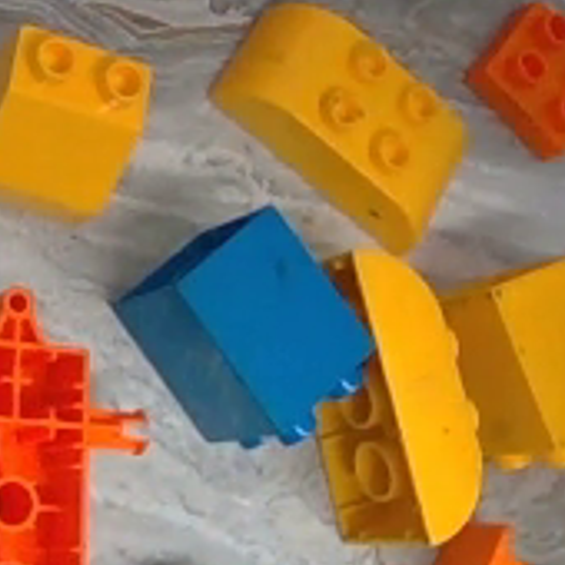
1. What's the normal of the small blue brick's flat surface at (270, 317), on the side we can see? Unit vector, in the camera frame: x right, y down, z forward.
x=0.51, y=-0.16, z=-0.84
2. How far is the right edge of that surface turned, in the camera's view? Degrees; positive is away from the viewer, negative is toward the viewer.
31
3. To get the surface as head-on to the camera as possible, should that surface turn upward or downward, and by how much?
Turn it down by 9 degrees
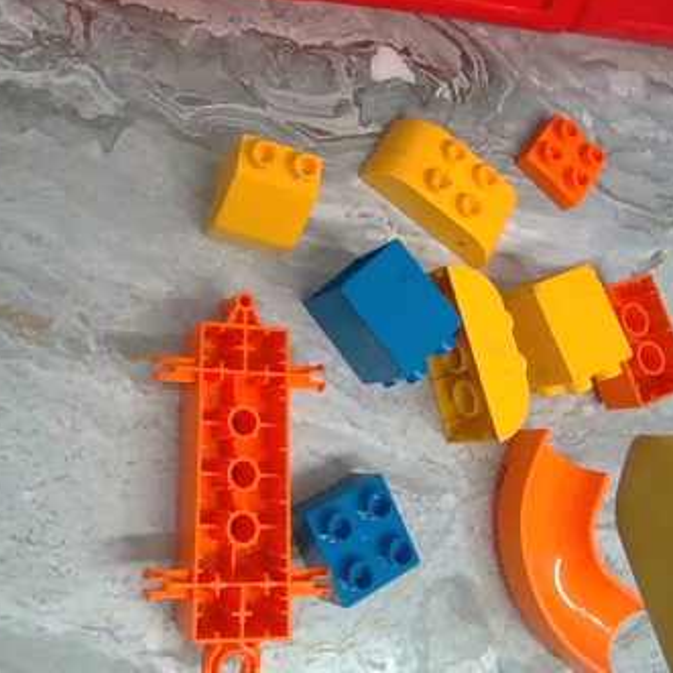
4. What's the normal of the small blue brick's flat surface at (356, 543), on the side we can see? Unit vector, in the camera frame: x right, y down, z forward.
x=0.38, y=-0.20, z=-0.90
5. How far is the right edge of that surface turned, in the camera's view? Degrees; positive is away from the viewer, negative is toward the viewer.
23
